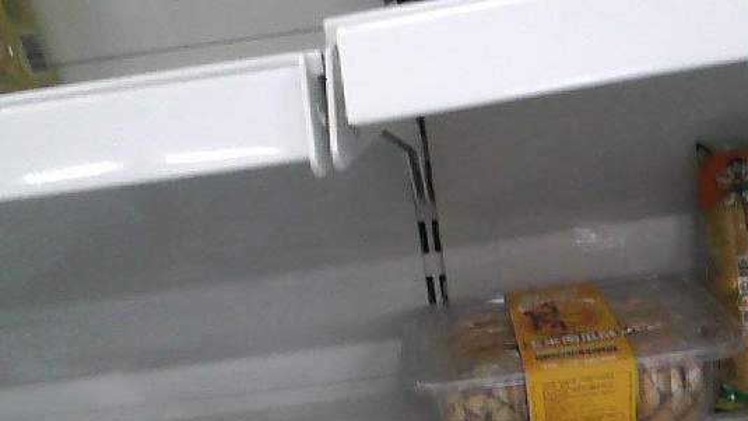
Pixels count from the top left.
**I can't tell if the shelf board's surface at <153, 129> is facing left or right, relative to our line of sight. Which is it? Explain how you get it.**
Normal (right, down, forward): (-0.16, -0.13, -0.98)
Result: Left.

